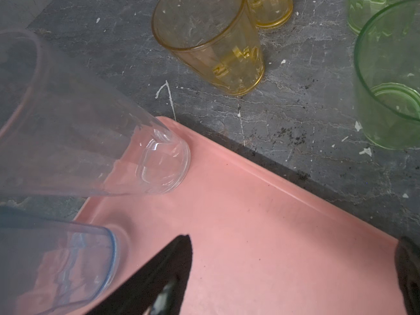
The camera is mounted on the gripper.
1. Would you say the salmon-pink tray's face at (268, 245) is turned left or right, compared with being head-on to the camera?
Left
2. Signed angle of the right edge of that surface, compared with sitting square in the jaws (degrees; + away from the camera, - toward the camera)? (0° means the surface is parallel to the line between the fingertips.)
-11
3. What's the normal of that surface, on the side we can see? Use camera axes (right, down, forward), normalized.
(-0.50, -0.23, -0.83)
